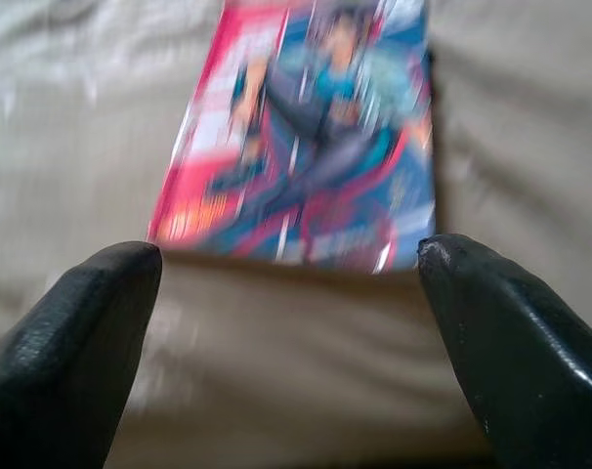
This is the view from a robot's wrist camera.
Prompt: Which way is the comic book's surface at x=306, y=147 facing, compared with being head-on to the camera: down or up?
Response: Up

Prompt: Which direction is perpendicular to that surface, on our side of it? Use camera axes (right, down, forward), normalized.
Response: x=-0.12, y=-0.38, z=-0.92

